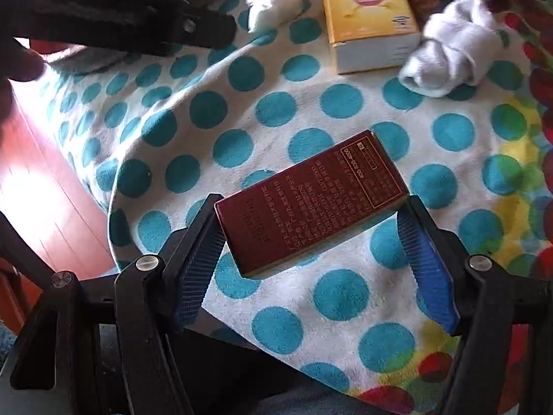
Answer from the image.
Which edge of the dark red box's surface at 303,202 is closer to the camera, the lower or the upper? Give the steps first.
Normal (right, down, forward): x=-0.18, y=-0.21, z=-0.96
Result: the lower edge
